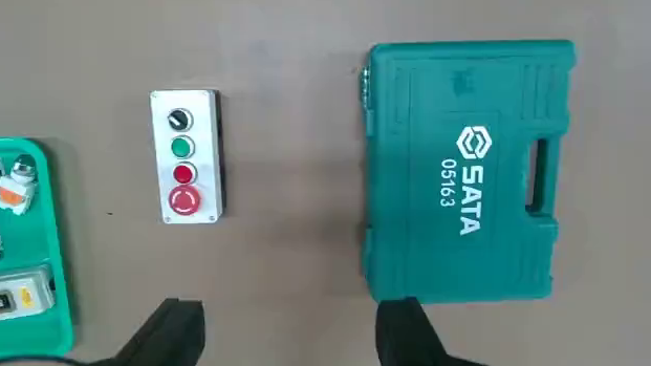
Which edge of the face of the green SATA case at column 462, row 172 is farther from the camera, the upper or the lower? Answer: lower
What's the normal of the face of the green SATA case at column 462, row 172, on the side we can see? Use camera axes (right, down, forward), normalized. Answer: x=0.05, y=0.21, z=-0.98
